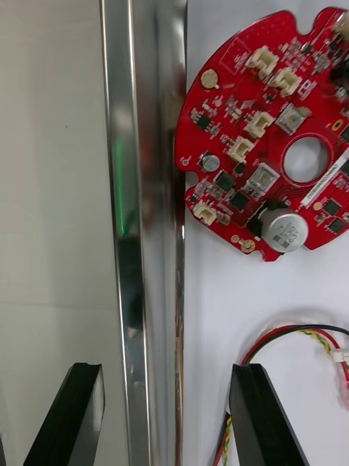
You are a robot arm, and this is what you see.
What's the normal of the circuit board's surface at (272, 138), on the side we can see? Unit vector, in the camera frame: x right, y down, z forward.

x=0.03, y=0.34, z=-0.94

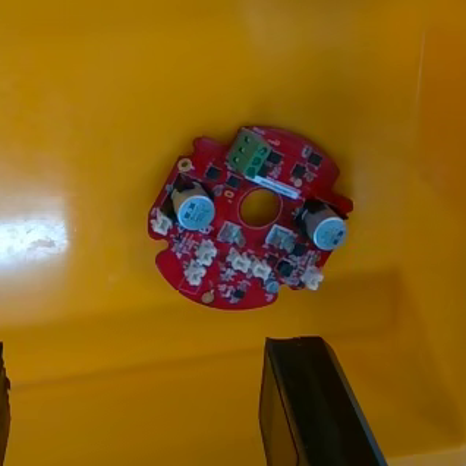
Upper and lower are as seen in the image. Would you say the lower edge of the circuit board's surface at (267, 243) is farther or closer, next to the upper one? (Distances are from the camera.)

farther

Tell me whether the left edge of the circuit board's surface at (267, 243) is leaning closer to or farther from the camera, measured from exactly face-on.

closer

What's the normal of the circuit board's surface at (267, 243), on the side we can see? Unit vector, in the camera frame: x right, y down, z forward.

x=0.30, y=0.48, z=-0.82

